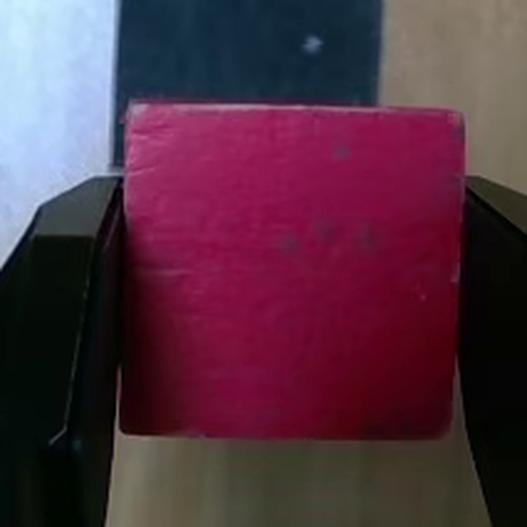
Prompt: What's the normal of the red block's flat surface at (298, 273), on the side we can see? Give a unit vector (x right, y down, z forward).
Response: (0.06, 0.12, -0.99)

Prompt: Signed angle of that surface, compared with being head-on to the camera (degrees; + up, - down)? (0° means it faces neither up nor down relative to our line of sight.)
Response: -7

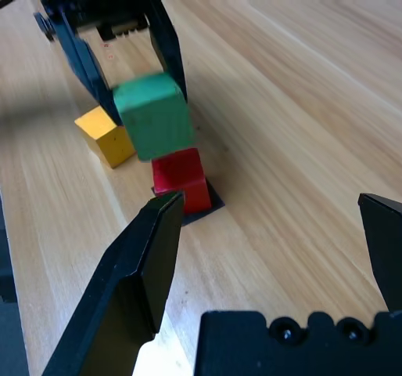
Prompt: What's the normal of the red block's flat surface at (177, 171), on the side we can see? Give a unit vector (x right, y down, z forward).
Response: (-0.14, -0.56, -0.82)

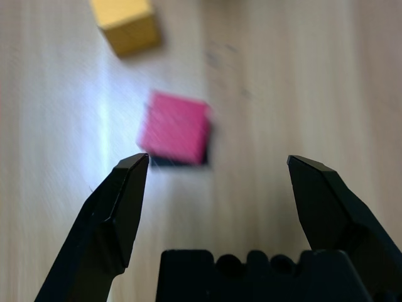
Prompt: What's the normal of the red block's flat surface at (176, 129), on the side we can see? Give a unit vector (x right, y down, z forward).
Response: (0.01, -0.12, -0.99)

